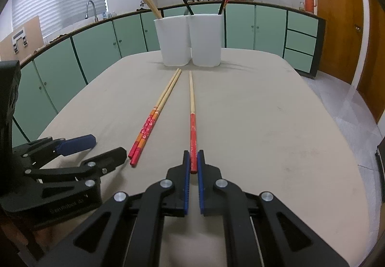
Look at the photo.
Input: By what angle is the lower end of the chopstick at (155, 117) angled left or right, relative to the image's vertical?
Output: 27 degrees left.
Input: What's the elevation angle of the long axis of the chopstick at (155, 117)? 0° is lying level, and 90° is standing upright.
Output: 1 degree.
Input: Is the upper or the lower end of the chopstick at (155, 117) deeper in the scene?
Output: The upper end.
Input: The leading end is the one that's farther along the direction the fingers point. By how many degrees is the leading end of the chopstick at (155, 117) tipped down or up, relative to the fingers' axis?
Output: 27 degrees up.
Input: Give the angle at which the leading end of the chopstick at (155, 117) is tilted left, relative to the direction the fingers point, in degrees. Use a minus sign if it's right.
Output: -10
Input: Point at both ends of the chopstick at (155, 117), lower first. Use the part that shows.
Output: (131, 166) and (181, 70)
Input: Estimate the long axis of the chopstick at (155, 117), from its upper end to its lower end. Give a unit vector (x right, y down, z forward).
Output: x=-0.16, y=0.73, z=-0.67
